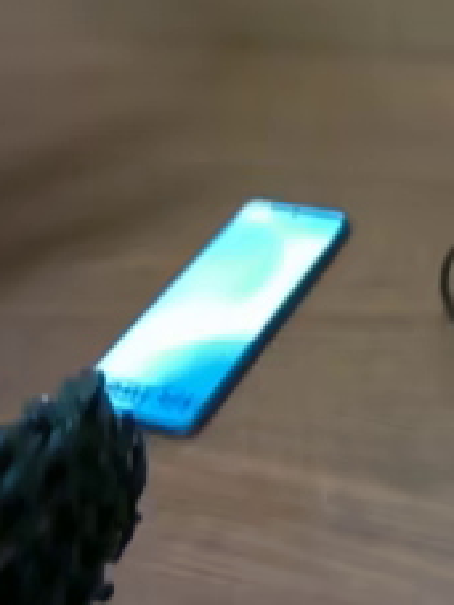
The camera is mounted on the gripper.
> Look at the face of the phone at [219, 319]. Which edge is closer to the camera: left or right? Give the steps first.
Normal (right, down, forward): [-0.30, -0.71, -0.63]
Result: The right edge.
